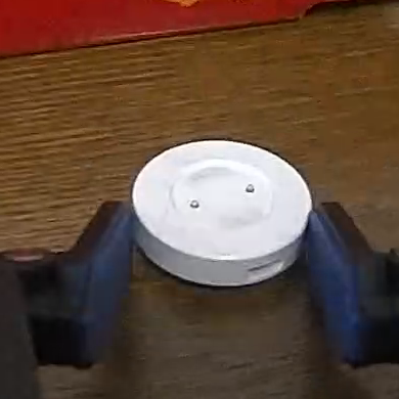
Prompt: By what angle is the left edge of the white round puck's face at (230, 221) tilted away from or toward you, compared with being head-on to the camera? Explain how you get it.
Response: Normal (right, down, forward): [-0.02, -0.57, -0.82]
Result: 0°

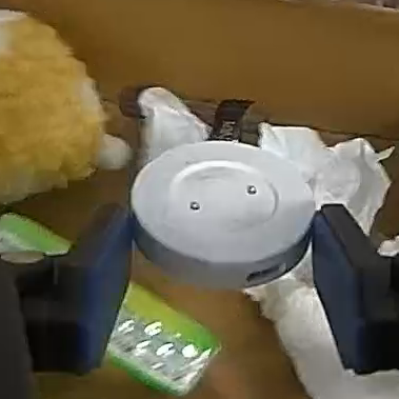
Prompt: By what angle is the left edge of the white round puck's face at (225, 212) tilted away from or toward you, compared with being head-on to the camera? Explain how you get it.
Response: Normal (right, down, forward): [-0.01, -0.66, -0.75]
Result: 1° toward

